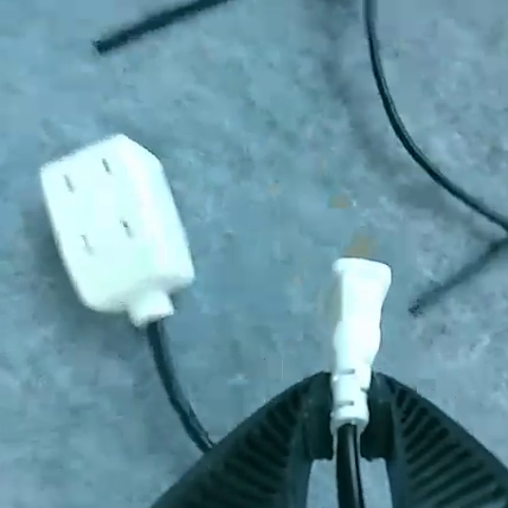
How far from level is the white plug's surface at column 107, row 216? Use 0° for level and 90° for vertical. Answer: 4 degrees.
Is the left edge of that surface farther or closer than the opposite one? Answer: Farther.
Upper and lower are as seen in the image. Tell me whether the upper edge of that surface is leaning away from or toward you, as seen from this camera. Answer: Away from me.
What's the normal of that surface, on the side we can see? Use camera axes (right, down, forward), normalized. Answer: x=-0.25, y=-0.25, z=-0.93
